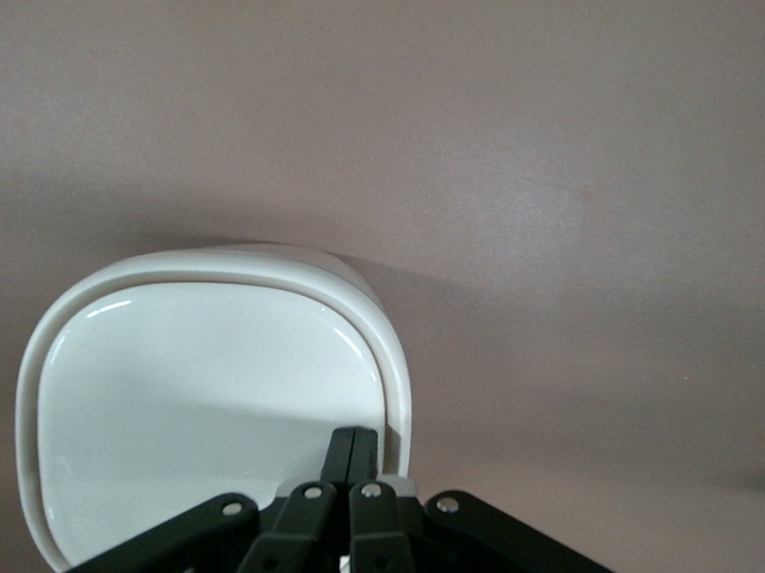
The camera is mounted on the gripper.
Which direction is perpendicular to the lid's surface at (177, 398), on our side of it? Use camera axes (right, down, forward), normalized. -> x=0.01, y=0.21, z=-0.98
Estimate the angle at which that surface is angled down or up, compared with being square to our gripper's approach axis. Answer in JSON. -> {"direction": "down", "degrees": 5}
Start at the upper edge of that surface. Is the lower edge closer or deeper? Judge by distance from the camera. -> Deeper
